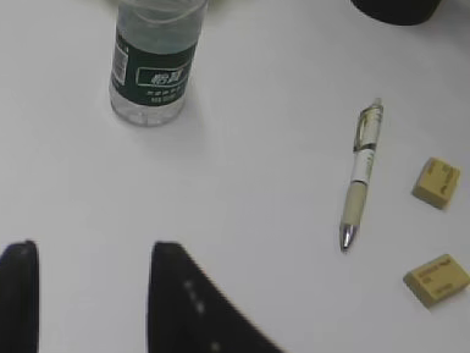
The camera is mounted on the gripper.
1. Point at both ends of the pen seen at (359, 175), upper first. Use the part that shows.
(374, 98) and (345, 251)
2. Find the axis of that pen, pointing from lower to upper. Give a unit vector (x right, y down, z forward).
(0.26, -0.73, 0.63)
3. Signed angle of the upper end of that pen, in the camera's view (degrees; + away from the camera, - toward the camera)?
43
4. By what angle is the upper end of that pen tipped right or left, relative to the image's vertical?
11 degrees right
